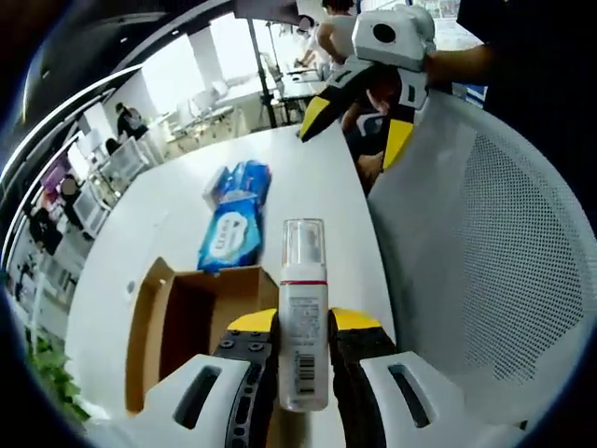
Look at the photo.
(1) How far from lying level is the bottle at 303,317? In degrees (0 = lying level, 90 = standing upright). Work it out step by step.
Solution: Ends: upper 304,219; lower 303,412
Axis, lower to upper (right, down, forward): (0.02, -0.87, 0.49)
Up: (-0.19, -0.64, -0.75)
Result: 10 degrees.
